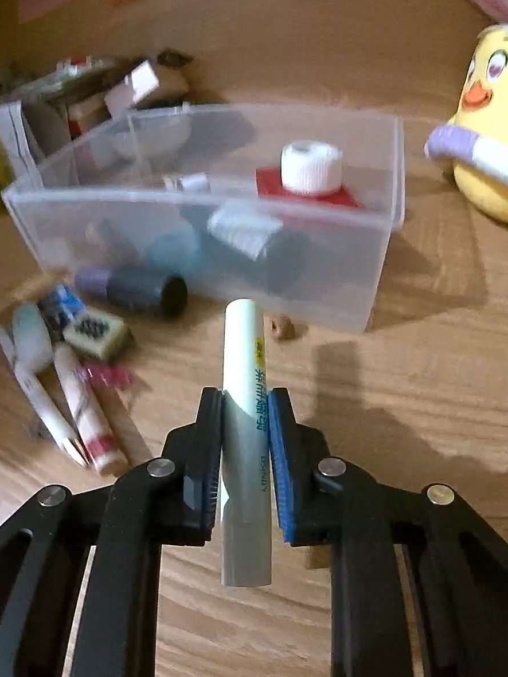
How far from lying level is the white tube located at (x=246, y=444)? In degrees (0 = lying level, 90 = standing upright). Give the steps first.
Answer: Ends: upper (x=244, y=299); lower (x=247, y=586)
Axis, lower to upper (right, down, forward): (-0.03, -0.87, 0.49)
Up: (-0.10, -0.62, -0.78)
Result: 10 deg
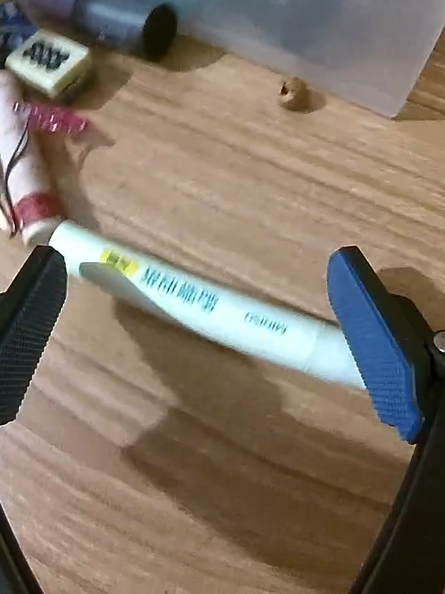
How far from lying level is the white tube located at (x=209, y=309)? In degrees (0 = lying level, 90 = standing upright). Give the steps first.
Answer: Ends: right (x=371, y=367); left (x=52, y=236)
Axis, left to right (right, down, forward): (0.92, 0.38, -0.07)
Up: (0.01, -0.27, -0.96)
Result: 2 deg
